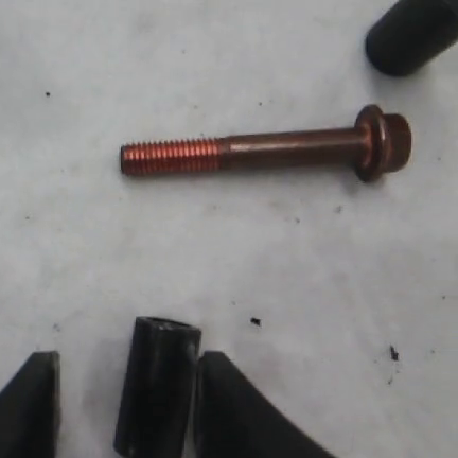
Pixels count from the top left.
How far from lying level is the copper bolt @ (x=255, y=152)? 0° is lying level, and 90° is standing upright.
2 degrees
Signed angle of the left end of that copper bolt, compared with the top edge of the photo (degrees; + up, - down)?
-4
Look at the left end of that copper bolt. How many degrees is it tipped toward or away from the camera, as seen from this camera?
12 degrees toward
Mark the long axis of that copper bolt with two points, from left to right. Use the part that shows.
(x=120, y=162) and (x=411, y=141)
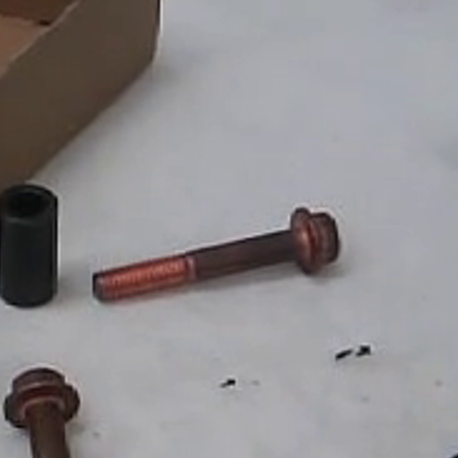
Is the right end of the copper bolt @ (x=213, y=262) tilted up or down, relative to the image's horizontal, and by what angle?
13 degrees up
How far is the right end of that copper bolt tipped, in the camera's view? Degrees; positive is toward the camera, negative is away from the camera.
-18
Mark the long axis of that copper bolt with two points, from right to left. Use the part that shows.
(x=339, y=234) and (x=92, y=289)
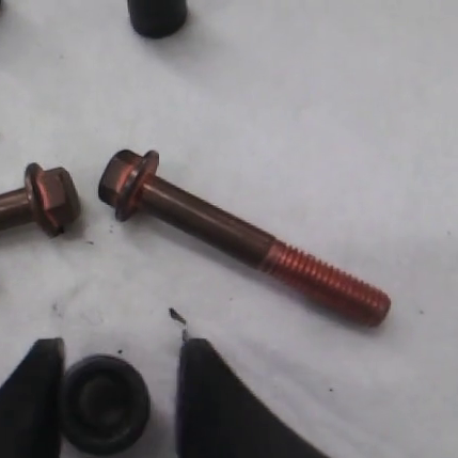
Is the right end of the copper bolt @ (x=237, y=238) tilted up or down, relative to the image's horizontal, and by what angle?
28 degrees down
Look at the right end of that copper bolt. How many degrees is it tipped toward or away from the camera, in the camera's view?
1 degree away
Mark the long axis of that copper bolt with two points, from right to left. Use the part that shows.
(x=385, y=316) and (x=106, y=169)
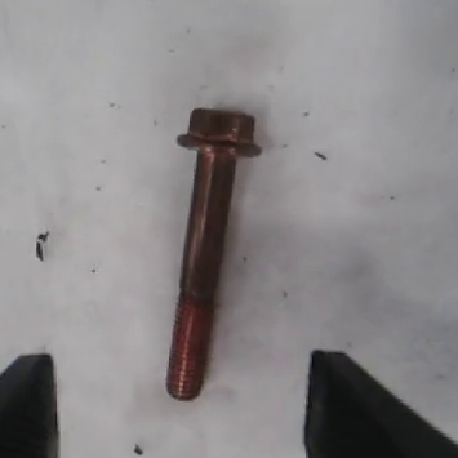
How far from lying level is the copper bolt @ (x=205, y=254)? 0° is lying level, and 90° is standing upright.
3 degrees
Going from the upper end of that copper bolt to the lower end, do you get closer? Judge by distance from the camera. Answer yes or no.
no
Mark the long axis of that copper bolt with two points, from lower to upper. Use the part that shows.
(x=183, y=400) and (x=226, y=110)
